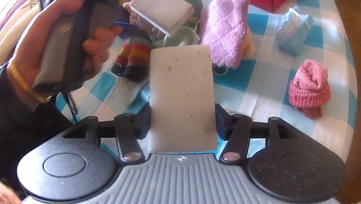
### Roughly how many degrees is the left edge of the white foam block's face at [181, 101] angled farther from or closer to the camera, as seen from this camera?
5 deg farther

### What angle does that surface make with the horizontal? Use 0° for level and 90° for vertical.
26 deg

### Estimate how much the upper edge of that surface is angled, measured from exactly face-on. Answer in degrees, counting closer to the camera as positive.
-2

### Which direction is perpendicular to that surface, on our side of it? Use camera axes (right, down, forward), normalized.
x=-0.10, y=-0.03, z=-0.99

